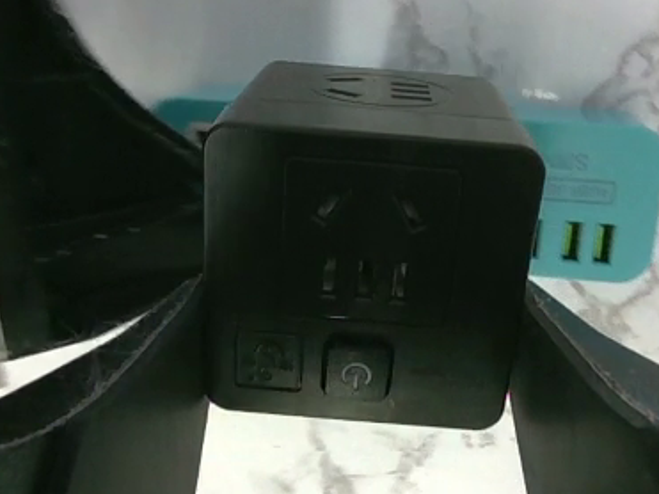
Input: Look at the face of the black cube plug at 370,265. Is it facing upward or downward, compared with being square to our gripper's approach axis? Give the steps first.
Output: Normal (right, down, forward): x=-0.09, y=0.34, z=-0.94
Fingers: x=0.03, y=-0.81, z=0.59
Result: Up.
